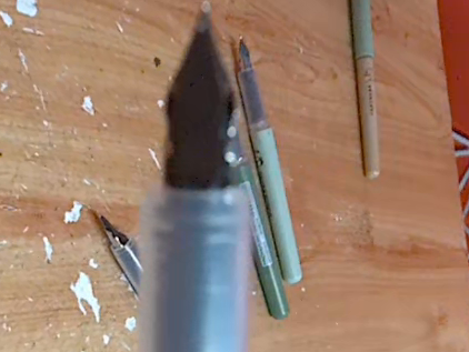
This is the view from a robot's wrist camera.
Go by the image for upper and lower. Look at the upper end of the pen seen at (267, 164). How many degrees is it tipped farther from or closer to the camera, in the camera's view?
1 deg farther
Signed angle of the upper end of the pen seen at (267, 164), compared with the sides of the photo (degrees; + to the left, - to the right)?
13
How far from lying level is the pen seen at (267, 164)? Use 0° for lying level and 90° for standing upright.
2 deg
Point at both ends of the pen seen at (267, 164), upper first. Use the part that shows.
(239, 40) and (295, 283)
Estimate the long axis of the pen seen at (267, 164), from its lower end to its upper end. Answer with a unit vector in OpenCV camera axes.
x=-0.25, y=-0.97, z=0.02
